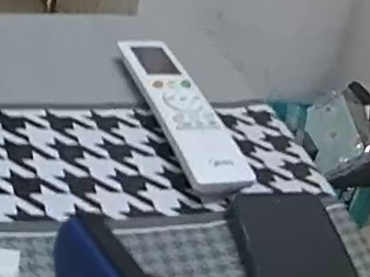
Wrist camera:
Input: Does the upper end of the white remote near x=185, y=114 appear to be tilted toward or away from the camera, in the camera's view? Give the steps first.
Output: Ends: upper x=129, y=33; lower x=235, y=198
Axis, lower to upper (right, down, forward): (-0.39, -0.60, 0.70)
Result: Away from the camera.
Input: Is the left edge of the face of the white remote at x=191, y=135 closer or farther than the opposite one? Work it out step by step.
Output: Normal (right, down, forward): (0.25, -0.80, -0.54)
Result: Closer.
